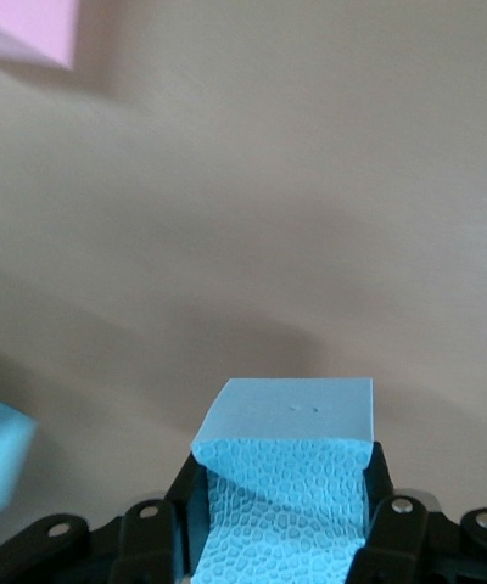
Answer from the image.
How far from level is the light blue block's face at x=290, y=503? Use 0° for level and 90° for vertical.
11°.
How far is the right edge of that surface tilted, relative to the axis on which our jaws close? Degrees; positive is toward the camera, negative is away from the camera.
2
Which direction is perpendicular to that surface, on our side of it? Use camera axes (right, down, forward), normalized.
x=-0.18, y=-0.04, z=-0.98
